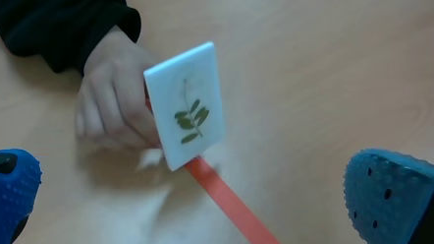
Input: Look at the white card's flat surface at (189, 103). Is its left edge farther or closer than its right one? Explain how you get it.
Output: Normal (right, down, forward): x=0.67, y=0.35, z=-0.65
Result: Closer
